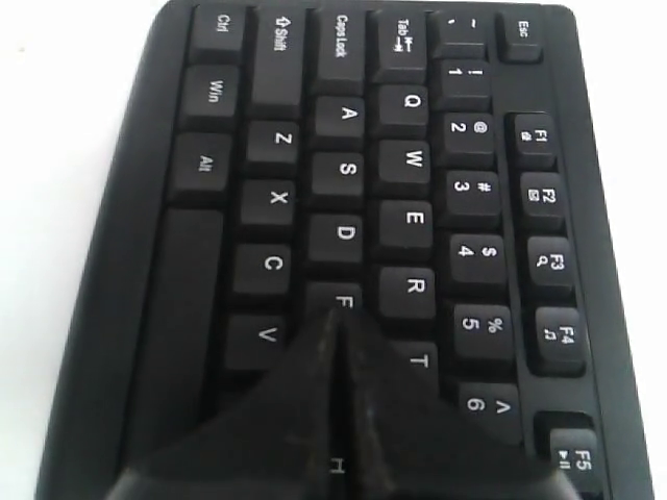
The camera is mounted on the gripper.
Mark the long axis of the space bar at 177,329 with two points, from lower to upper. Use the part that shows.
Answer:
152,464 and 198,208
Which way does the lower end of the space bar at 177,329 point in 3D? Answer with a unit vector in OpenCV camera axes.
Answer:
[-0.07, 0.95, -0.30]
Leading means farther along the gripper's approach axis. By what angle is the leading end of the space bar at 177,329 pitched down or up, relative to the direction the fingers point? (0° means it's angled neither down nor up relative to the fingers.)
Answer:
50° up
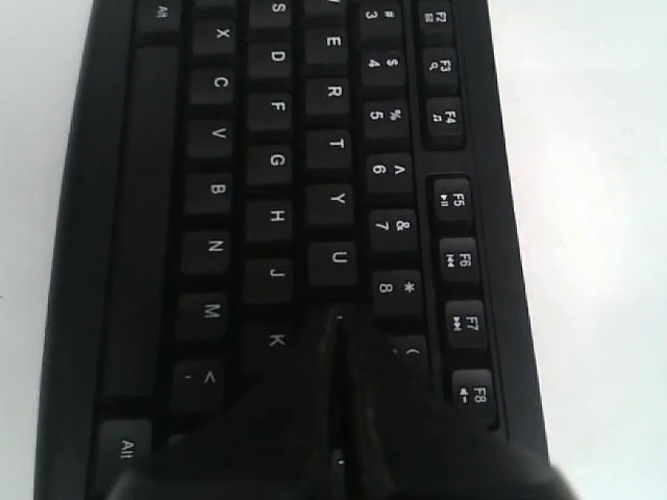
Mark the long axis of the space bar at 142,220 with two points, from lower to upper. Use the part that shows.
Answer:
127,397 and 156,45
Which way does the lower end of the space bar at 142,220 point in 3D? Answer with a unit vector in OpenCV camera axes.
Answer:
[0.03, 0.97, -0.25]
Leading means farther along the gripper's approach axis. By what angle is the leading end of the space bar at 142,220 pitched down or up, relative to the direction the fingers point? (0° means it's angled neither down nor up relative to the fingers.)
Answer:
53° up
